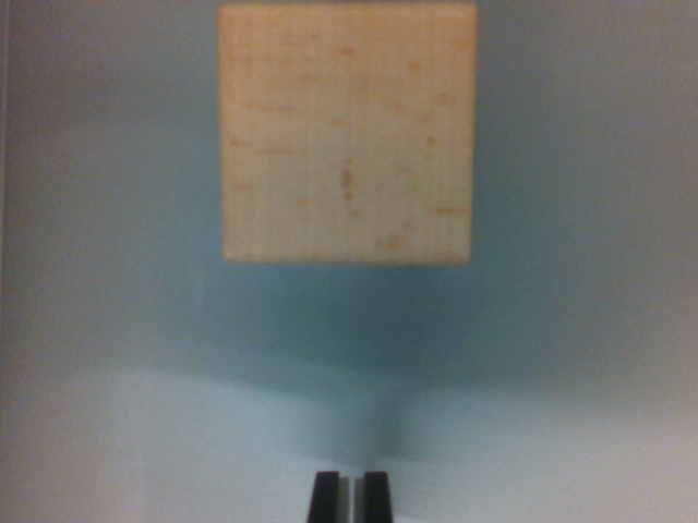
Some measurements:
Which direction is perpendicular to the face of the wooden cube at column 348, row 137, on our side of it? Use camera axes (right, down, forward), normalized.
x=-0.04, y=0.05, z=-1.00
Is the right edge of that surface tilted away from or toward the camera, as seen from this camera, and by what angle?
2° toward
